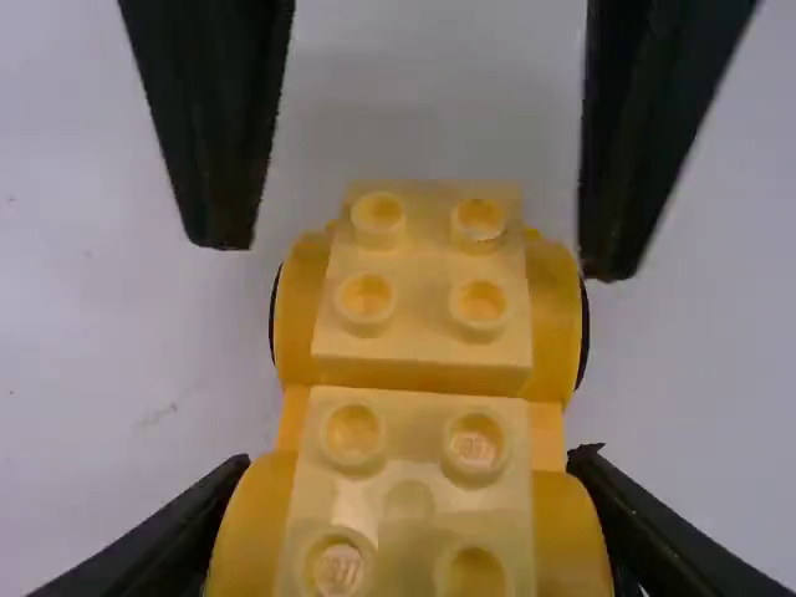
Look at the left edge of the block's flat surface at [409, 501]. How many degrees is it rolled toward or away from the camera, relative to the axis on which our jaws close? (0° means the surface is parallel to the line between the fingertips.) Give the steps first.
Normal (right, down, forward): [-0.03, -0.49, -0.87]
Line between the fingertips: [1.00, -0.01, -0.03]
Result: 0°
